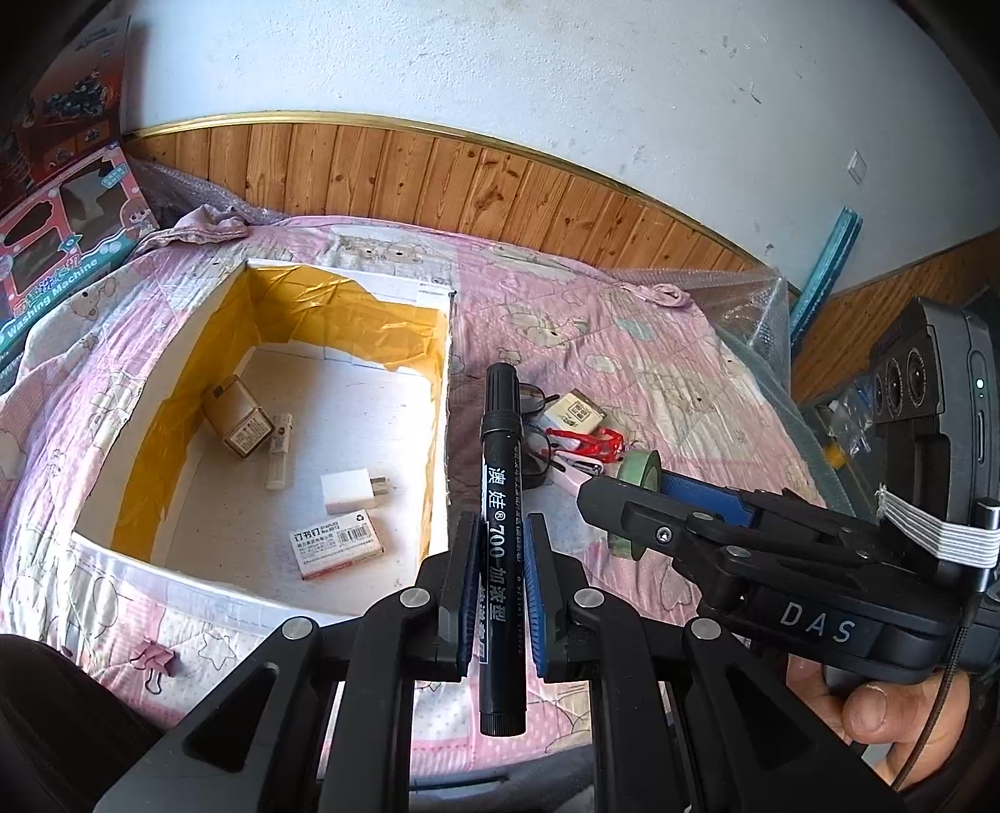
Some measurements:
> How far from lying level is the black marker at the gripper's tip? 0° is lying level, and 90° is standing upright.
9°
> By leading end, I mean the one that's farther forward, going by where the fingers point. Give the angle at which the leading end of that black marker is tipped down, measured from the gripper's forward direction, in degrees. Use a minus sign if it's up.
-43
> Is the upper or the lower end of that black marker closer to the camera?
lower
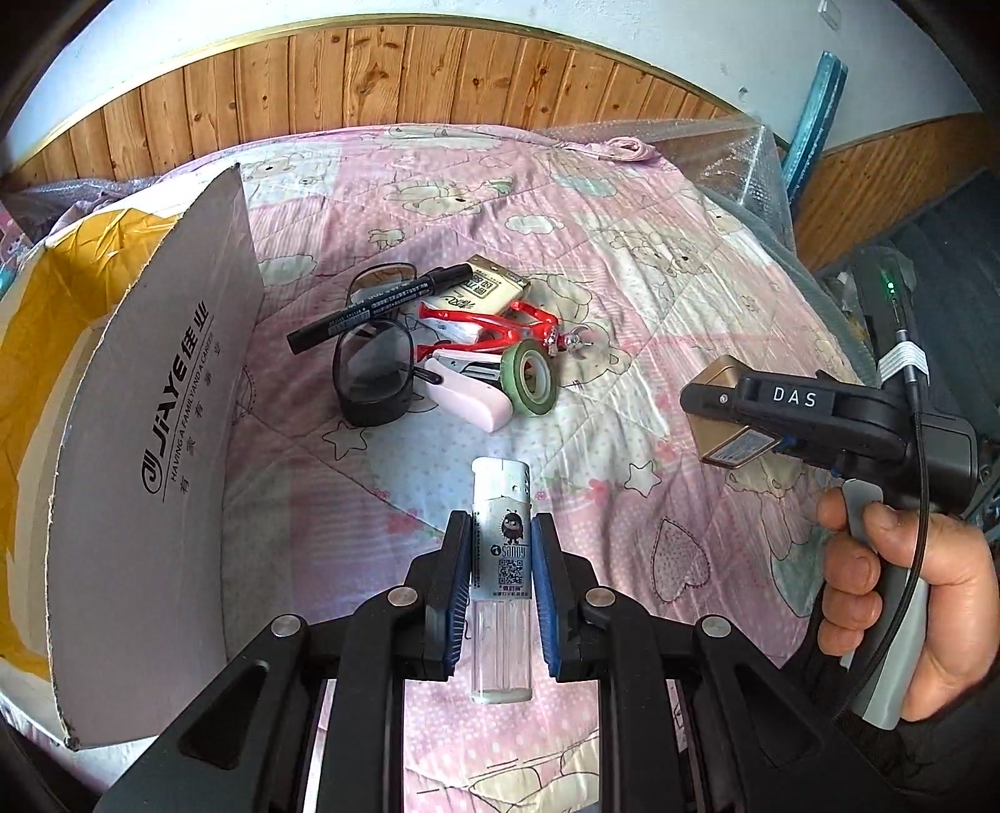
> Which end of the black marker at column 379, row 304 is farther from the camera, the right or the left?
right
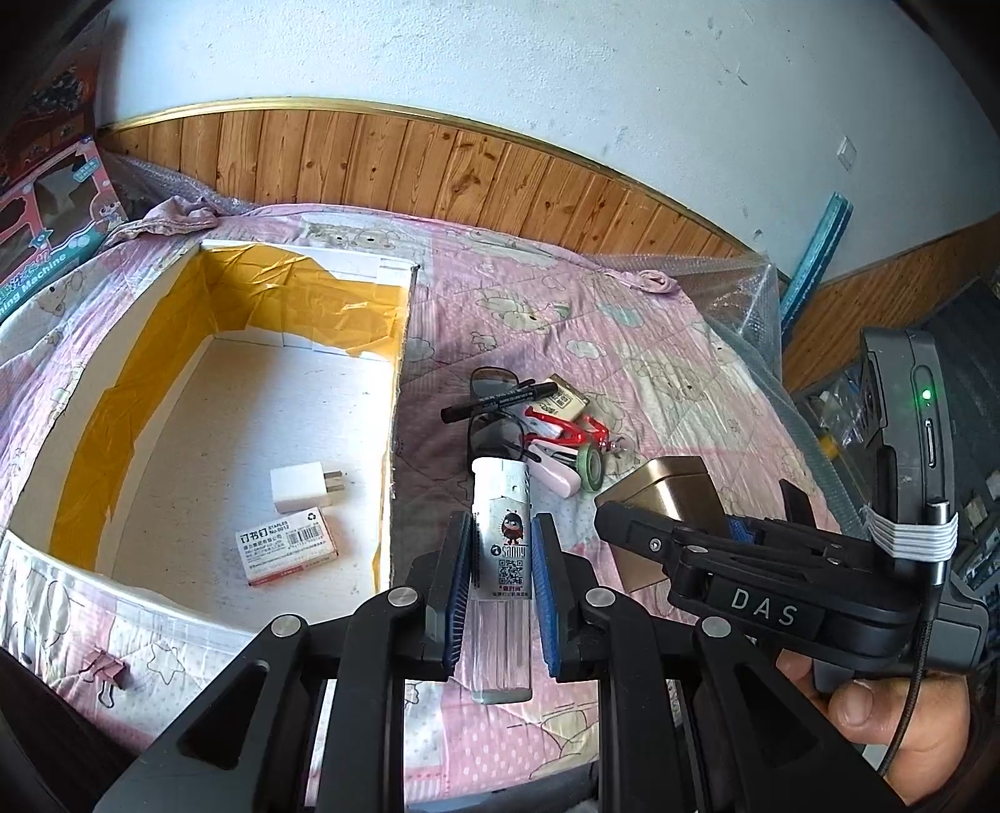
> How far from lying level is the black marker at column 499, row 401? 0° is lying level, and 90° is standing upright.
1°
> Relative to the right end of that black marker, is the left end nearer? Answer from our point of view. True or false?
true
